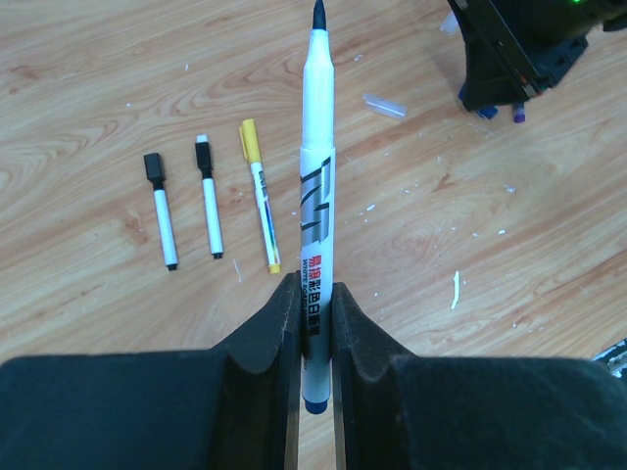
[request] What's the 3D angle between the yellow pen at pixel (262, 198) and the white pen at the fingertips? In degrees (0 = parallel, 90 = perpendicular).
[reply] 32 deg
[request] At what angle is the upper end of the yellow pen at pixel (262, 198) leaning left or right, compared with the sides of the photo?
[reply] Left by 11 deg
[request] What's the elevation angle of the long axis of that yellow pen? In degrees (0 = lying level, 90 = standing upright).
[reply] 1 deg
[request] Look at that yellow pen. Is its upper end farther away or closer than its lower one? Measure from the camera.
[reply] Farther away
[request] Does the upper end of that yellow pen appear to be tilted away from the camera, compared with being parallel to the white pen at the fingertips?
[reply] Yes
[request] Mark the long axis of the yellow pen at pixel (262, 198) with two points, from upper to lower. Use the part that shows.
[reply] (246, 119) and (277, 272)
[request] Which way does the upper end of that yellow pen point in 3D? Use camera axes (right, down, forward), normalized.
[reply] [-0.21, -0.96, 0.17]
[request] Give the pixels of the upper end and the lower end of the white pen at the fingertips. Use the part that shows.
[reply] (319, 0) and (316, 413)
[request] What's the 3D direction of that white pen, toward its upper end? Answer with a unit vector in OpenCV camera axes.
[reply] [0.00, -0.94, -0.35]
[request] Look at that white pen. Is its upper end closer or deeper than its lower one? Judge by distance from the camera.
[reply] Closer
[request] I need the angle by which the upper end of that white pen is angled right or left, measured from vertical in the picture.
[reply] 0 deg
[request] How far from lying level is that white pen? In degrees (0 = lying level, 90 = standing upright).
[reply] 30 deg
